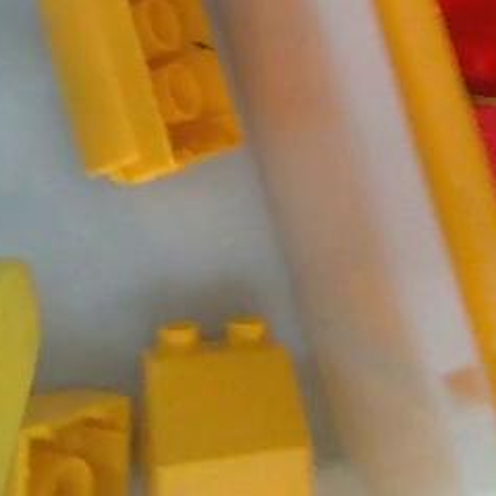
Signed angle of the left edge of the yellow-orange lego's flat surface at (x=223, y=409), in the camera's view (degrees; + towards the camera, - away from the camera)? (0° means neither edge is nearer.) 8
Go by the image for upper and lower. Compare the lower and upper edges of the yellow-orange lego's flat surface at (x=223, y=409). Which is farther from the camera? upper
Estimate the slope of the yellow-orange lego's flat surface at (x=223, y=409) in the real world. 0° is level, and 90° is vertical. 47 degrees
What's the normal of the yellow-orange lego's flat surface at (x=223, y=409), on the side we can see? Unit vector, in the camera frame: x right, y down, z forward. (0.14, -0.69, -0.71)
